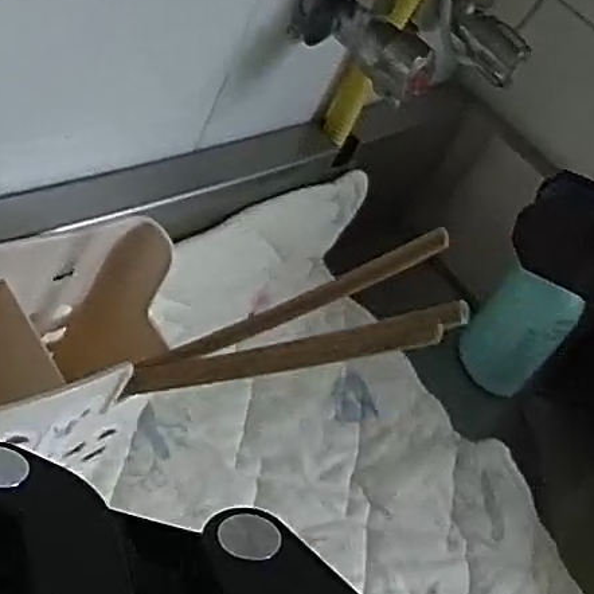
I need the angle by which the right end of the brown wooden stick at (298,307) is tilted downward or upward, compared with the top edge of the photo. Up by 23 degrees.
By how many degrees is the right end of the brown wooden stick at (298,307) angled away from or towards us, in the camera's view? Towards by 22 degrees.
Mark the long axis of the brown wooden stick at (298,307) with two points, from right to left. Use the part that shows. (449,235) and (141,368)
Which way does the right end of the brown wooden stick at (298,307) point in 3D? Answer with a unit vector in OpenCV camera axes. [0.87, -0.34, -0.35]
